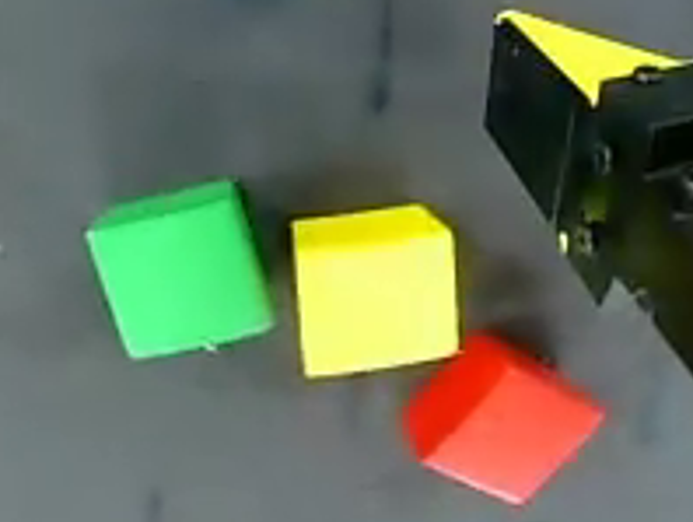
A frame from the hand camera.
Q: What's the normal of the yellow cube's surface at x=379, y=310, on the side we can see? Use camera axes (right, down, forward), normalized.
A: x=0.09, y=0.29, z=-0.95
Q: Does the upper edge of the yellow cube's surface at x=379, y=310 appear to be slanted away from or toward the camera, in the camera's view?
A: toward
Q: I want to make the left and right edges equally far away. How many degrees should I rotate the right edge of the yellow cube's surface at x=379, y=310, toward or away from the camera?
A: turn it toward the camera by 8°
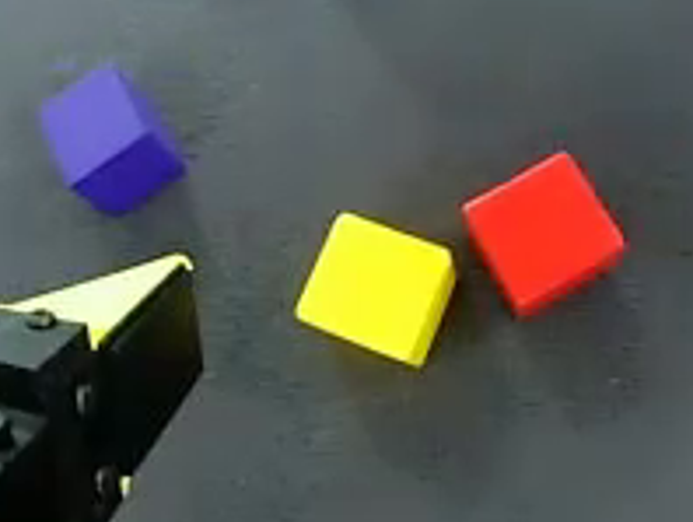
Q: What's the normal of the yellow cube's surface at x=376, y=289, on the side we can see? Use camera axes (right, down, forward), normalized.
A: x=-0.21, y=-0.20, z=-0.96
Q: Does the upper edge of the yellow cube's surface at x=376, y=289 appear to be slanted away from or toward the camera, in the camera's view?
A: away
